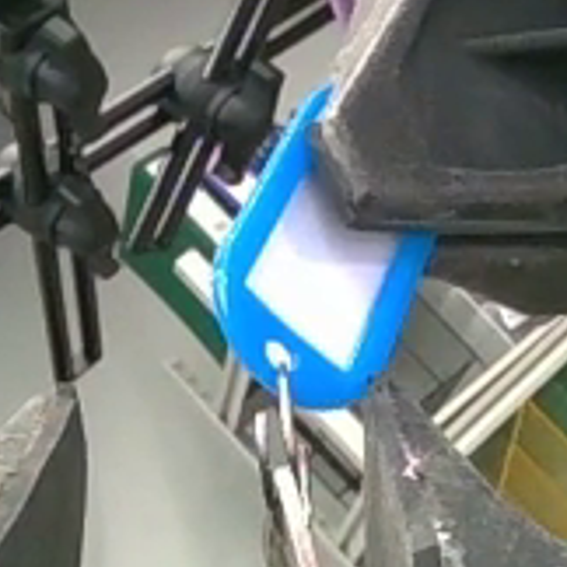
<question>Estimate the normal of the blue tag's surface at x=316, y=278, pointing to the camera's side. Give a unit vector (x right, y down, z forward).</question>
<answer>(0.56, -0.42, -0.71)</answer>
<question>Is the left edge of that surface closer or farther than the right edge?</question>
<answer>Closer</answer>
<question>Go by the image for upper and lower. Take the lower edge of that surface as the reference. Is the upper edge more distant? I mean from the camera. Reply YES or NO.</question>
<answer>YES</answer>
